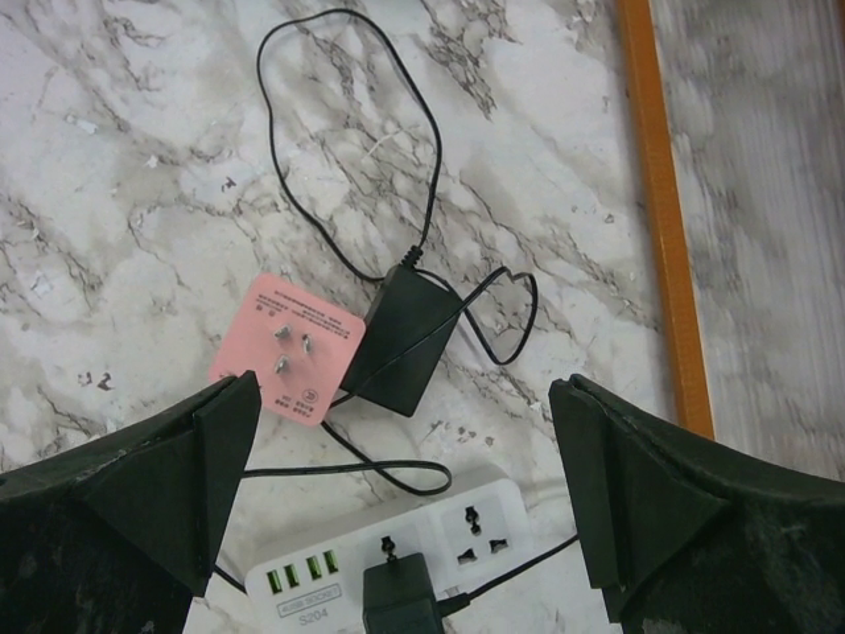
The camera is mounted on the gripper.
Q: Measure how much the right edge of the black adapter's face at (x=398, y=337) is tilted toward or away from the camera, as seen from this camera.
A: away by 13°
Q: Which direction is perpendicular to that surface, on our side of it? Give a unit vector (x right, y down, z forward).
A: x=0.28, y=0.00, z=-0.96
